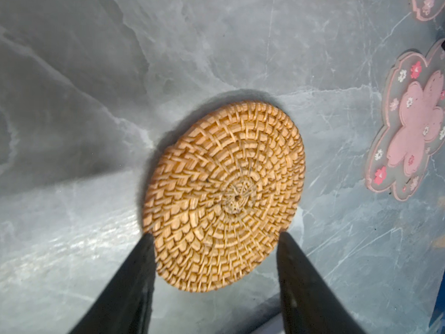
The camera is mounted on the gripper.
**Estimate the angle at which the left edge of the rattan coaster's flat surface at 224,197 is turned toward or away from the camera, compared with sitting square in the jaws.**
29° toward.

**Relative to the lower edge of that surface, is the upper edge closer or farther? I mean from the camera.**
Closer.

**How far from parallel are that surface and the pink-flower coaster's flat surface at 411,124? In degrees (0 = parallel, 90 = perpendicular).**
1°.

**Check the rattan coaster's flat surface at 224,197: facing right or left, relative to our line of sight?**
Right.

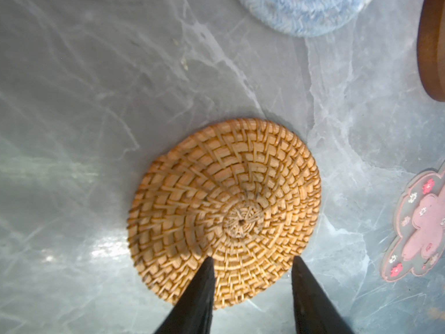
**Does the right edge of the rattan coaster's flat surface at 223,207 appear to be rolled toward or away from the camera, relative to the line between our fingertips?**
Away.

